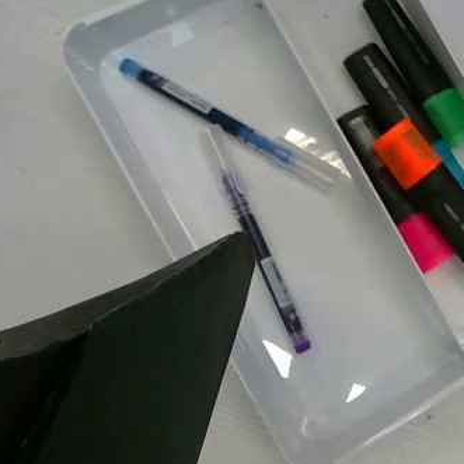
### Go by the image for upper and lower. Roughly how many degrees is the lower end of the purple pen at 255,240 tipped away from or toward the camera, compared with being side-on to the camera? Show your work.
Ends: lower 305,351; upper 206,127
Axis, upper to lower (right, down, forward): (0.39, 0.91, -0.10)
Result: 4° toward the camera

